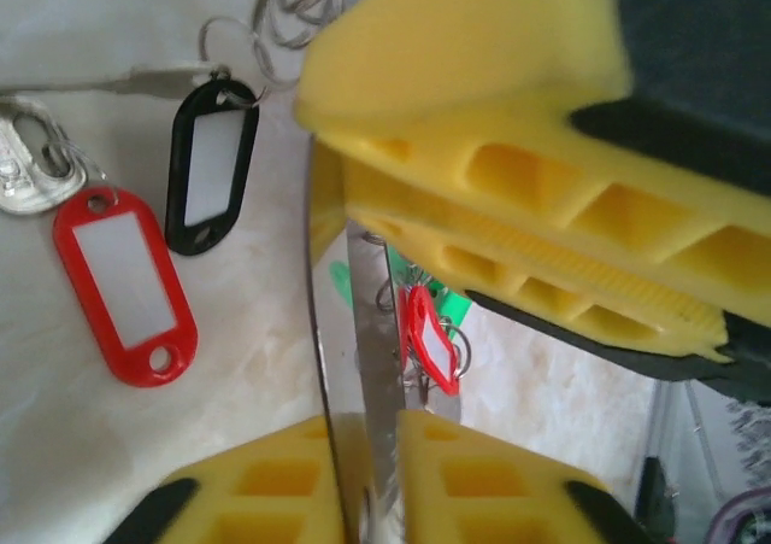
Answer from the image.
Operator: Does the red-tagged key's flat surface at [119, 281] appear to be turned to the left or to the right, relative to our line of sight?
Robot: right
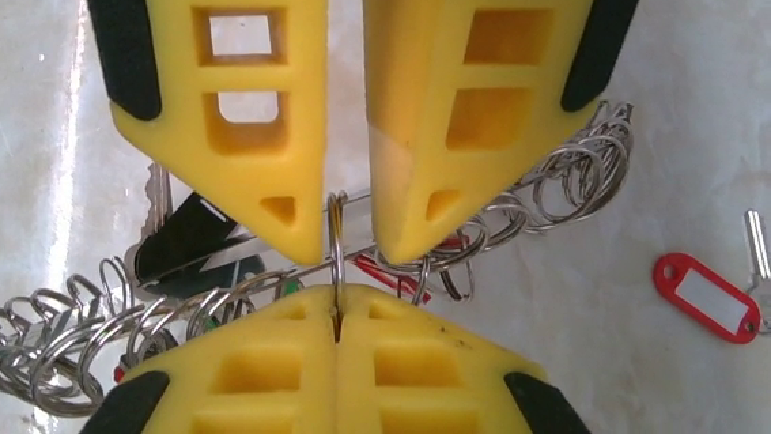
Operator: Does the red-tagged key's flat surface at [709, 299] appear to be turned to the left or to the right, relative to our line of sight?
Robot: right
